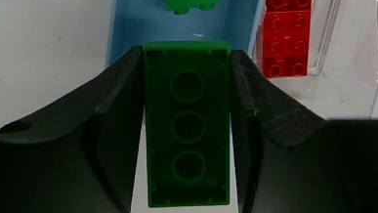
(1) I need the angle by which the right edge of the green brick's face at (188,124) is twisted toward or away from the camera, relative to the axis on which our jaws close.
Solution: Away from the camera by 3°
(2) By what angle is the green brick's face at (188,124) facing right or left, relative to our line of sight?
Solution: Right by 1°
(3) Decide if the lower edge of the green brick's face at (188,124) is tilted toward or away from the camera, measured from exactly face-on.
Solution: Away from the camera
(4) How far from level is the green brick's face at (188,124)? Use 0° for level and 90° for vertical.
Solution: 10°
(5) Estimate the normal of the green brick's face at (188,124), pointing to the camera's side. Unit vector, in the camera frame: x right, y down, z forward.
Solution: x=0.01, y=0.34, z=-0.94
